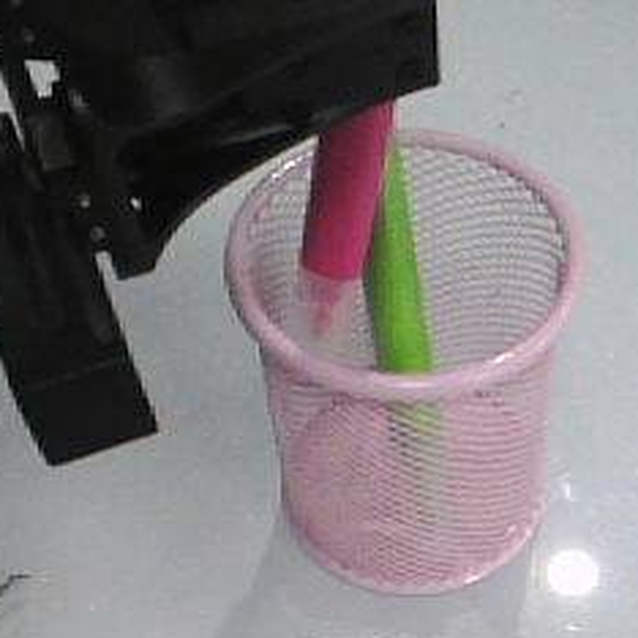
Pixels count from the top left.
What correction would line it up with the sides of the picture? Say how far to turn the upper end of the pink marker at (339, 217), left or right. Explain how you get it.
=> Ends: upper (366, 93); lower (313, 335)
Result: turn it 12 deg left
